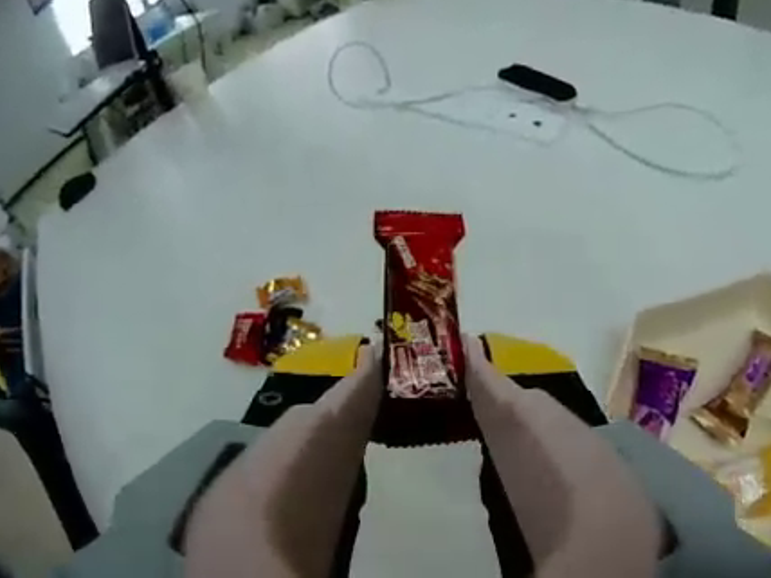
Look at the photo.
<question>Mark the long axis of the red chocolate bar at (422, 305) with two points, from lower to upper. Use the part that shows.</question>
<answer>(425, 399) and (418, 211)</answer>
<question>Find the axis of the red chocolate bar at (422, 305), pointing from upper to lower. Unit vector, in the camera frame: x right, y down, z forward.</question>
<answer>[-0.03, 0.89, -0.46]</answer>
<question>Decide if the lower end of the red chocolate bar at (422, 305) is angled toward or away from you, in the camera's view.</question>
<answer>toward</answer>
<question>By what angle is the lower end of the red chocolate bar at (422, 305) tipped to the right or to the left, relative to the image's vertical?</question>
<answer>right by 2°</answer>
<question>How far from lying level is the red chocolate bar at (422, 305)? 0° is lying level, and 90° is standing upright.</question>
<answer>6°</answer>
